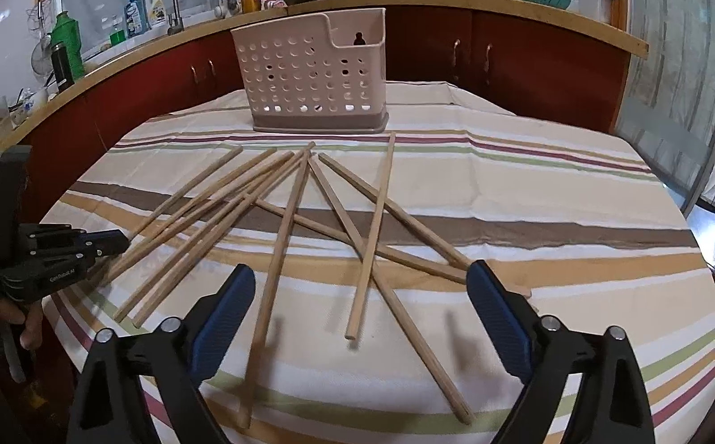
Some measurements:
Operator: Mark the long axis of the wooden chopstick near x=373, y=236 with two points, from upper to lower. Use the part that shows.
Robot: x=393, y=132 and x=350, y=339
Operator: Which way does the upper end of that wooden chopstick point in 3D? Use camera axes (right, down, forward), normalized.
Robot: x=0.19, y=-0.70, z=0.69
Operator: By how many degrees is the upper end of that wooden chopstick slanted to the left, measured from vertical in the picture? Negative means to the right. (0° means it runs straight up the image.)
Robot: -12
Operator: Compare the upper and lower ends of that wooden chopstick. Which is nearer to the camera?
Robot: The lower end.
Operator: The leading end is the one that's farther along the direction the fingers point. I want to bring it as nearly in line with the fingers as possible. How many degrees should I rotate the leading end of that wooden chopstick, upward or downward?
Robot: Turn it 24 deg downward.
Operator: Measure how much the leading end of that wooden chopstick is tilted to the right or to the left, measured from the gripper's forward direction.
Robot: 12 deg to the right.
